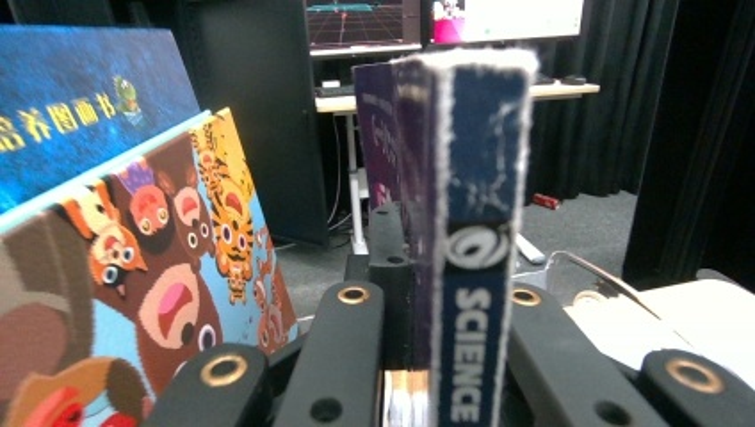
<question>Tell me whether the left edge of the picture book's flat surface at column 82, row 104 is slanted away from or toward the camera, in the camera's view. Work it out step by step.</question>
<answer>Normal (right, down, forward): (0.98, -0.21, -0.05)
Result: Toward.</answer>
